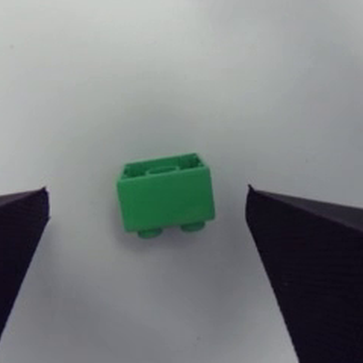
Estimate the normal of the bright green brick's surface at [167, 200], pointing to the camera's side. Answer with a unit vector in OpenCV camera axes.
(0.05, 0.28, -0.96)
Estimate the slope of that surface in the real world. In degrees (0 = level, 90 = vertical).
3°
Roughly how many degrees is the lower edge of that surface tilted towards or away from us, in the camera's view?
away by 20°
